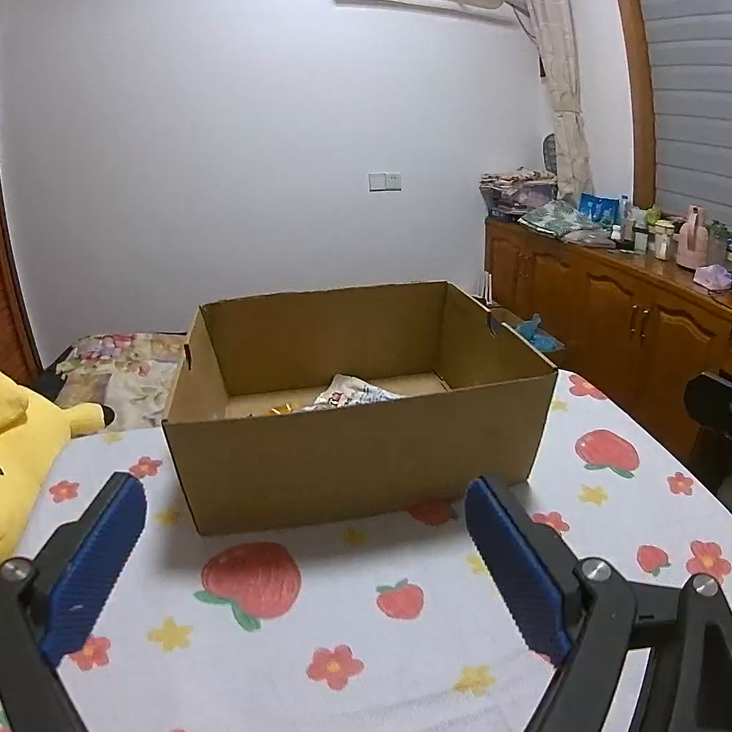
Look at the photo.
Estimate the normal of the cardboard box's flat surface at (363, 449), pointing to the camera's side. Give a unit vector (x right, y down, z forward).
[0.24, 0.51, -0.83]

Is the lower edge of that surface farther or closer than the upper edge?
farther

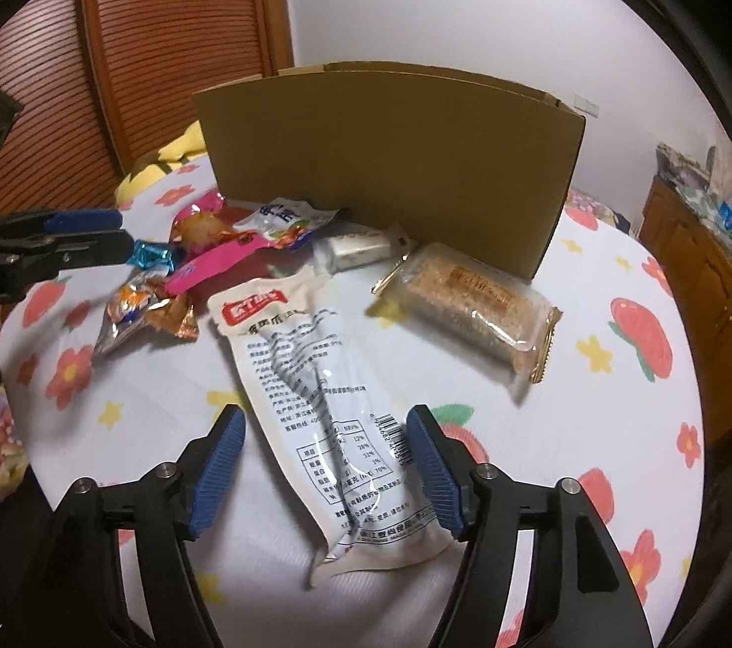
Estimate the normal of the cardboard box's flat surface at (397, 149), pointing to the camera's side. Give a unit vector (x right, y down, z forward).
[-0.45, 0.72, -0.53]

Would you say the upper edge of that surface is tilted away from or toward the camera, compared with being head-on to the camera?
toward the camera

